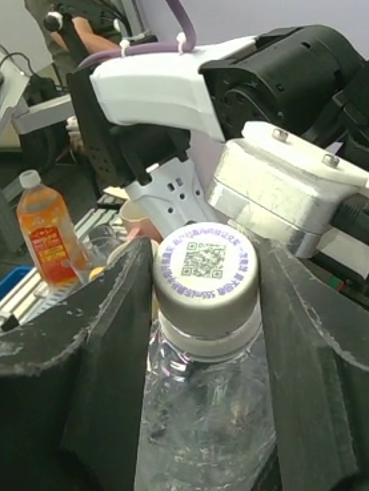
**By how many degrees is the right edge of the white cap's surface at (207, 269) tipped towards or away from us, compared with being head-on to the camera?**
towards by 3°

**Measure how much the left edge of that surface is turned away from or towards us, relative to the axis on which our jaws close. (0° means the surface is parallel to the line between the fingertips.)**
away by 2°

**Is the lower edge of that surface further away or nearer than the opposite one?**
nearer

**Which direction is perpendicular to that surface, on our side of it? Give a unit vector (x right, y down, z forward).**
(-0.08, -0.54, -0.84)

